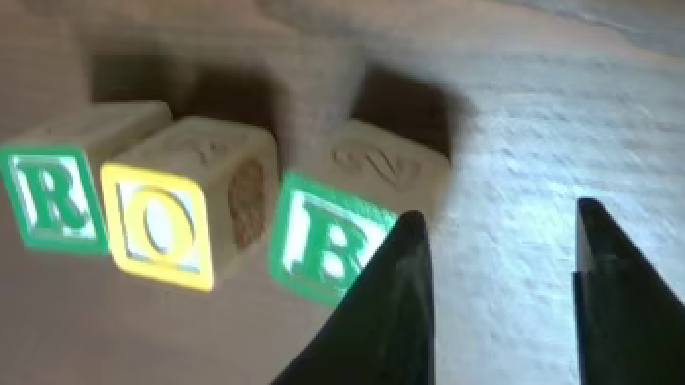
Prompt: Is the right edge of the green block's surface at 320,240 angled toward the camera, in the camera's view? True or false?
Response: true

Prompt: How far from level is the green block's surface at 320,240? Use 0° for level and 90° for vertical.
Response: 3°

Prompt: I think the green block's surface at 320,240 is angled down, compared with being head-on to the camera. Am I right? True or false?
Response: true

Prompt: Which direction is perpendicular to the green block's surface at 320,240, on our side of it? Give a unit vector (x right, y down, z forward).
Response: [-0.45, 0.41, -0.79]

